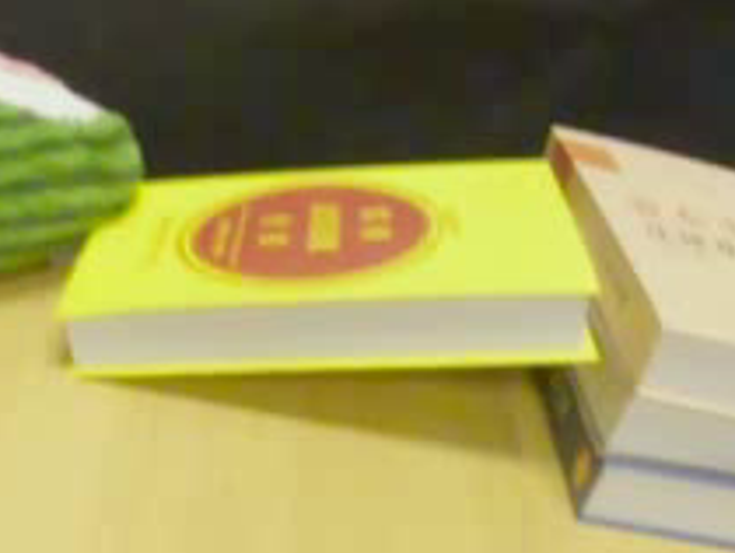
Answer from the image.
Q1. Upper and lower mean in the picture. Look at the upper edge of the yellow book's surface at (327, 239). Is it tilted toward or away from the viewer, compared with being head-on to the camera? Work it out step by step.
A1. Normal (right, down, forward): x=-0.06, y=-0.87, z=-0.49
Result: away

